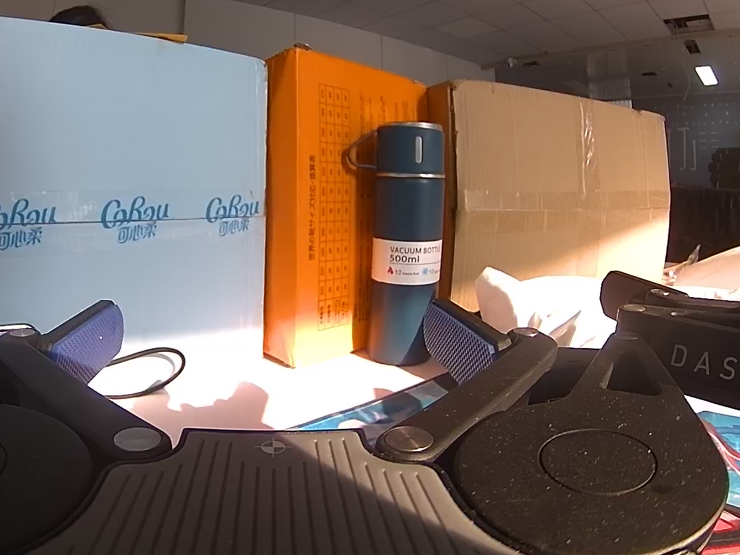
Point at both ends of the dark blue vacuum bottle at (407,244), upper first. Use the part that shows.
(415,122) and (393,364)
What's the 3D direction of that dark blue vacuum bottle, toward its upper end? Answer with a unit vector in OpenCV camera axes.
[0.09, -0.98, -0.19]
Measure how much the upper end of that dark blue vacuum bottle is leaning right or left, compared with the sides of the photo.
Right by 5°
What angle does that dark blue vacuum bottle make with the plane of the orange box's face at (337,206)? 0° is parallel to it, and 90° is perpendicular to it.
4°
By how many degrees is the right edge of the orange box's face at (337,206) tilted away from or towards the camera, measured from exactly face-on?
Away by 44°
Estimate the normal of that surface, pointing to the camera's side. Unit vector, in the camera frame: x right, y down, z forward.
[0.74, 0.13, -0.66]
